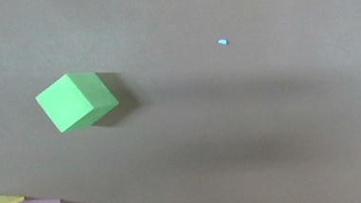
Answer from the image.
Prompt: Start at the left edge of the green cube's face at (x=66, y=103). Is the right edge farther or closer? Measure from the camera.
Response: Closer.

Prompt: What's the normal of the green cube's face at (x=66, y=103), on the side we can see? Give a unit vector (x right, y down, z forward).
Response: (-0.39, 0.10, -0.92)

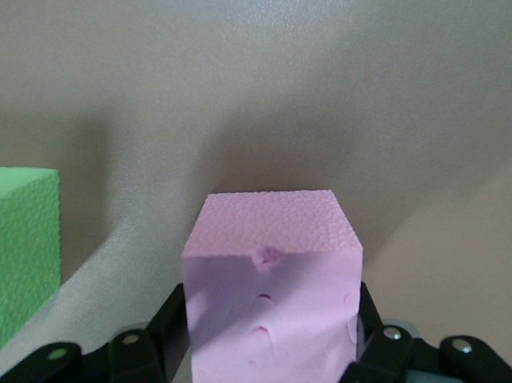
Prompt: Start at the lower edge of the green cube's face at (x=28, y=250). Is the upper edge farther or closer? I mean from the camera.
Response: Closer.

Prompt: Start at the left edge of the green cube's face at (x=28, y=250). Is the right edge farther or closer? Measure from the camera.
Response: Farther.

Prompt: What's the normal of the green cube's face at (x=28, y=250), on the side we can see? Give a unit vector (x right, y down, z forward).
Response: (1.00, 0.09, 0.04)

